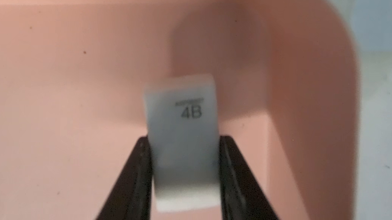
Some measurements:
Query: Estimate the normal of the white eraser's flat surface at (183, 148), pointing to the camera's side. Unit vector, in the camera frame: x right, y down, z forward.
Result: x=0.06, y=0.35, z=-0.94
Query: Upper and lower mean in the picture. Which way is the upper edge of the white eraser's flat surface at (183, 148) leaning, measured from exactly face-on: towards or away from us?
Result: towards us
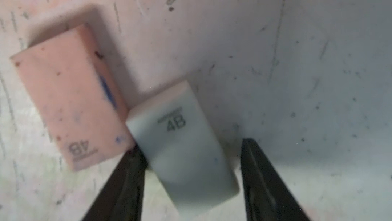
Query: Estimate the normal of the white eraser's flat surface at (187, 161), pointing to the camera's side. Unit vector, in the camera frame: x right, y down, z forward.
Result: x=0.08, y=0.51, z=-0.86
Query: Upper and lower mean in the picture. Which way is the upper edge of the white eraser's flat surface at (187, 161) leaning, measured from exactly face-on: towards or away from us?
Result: towards us
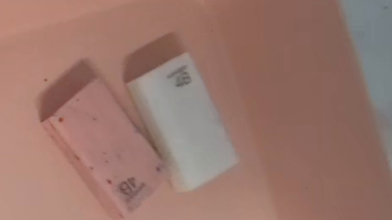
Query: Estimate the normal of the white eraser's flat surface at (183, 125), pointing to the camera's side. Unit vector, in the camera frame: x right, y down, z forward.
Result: x=0.62, y=-0.16, z=-0.77
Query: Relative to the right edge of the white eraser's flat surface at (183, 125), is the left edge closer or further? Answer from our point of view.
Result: closer
